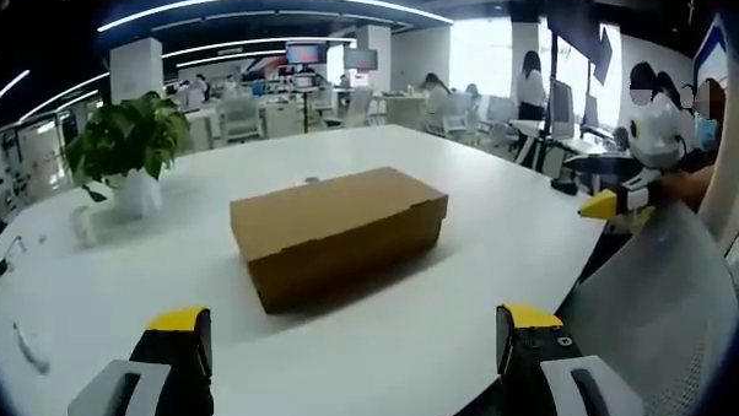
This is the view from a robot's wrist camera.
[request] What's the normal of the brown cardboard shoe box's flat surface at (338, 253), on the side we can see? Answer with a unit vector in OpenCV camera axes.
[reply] x=0.55, y=0.43, z=-0.71
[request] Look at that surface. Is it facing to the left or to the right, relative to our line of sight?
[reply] To the right
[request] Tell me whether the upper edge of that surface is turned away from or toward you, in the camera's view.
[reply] Toward me
